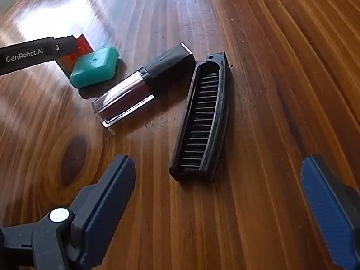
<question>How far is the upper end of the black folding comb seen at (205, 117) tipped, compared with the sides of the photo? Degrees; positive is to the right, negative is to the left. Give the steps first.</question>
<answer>Ends: upper (216, 51); lower (195, 184)
Result: 9</answer>
